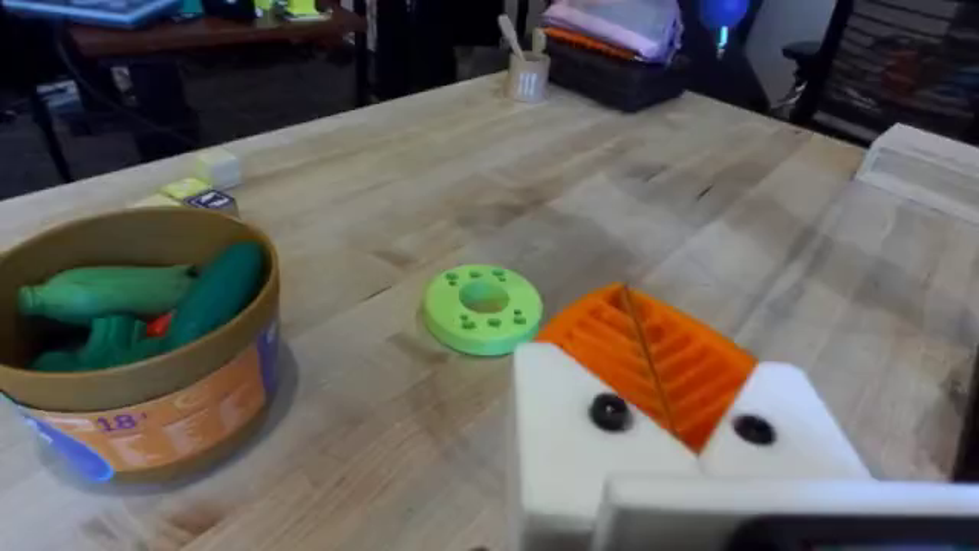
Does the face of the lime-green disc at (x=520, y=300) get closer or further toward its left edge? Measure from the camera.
closer
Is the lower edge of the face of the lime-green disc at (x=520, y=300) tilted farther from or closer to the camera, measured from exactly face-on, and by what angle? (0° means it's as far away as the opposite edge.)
closer to the camera by 50°
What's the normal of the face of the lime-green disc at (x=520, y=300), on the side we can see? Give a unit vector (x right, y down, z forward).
(0.09, -0.79, -0.60)
